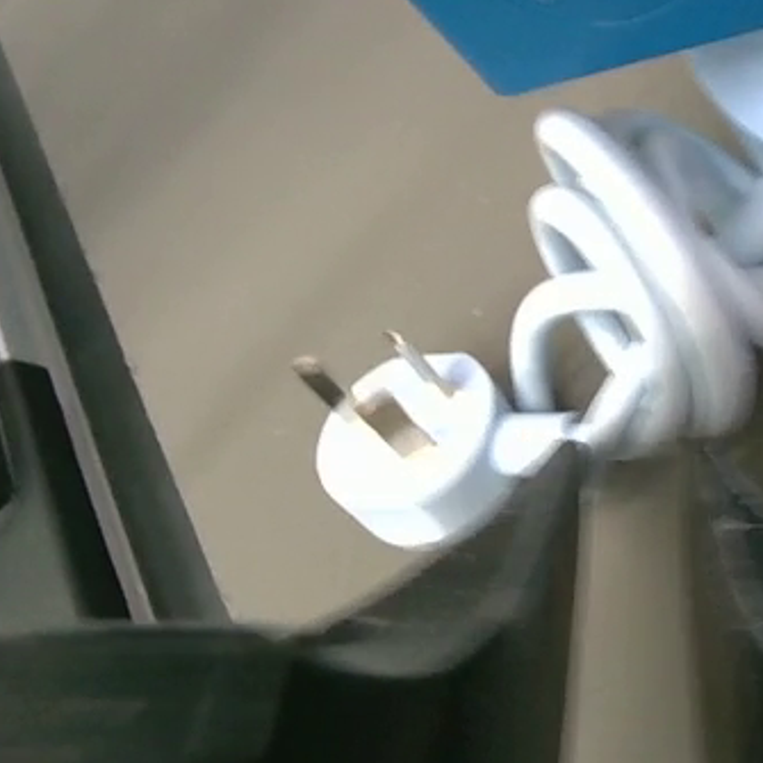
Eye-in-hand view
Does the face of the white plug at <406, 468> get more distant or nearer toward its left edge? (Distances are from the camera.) more distant
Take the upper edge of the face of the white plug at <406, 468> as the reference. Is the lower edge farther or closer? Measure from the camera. closer
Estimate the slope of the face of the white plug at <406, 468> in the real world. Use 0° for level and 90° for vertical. 8 degrees
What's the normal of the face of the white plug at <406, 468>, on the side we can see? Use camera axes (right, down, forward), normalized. x=-0.57, y=-0.32, z=-0.76
